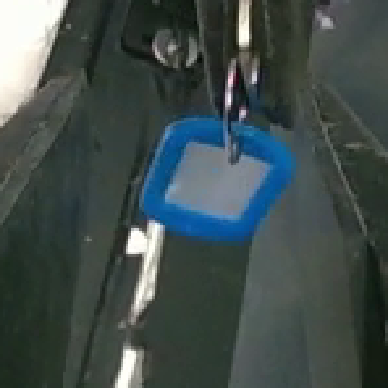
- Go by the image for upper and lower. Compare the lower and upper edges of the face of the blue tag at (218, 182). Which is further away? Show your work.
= Normal (right, down, forward): (-0.14, 0.69, -0.71)
Result: Lower
